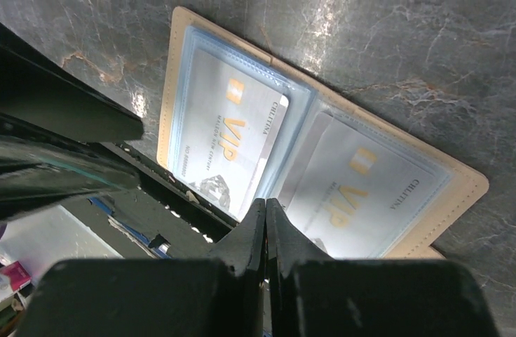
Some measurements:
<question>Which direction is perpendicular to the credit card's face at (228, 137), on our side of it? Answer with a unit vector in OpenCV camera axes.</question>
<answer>[-0.54, 0.42, -0.73]</answer>
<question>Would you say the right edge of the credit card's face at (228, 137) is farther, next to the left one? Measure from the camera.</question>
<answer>No.</answer>
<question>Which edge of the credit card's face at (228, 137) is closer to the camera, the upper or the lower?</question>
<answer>The upper edge.</answer>
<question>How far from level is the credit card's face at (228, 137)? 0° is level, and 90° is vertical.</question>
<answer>1 degree.</answer>
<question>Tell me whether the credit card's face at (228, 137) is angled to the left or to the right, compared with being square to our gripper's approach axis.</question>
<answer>To the left.</answer>
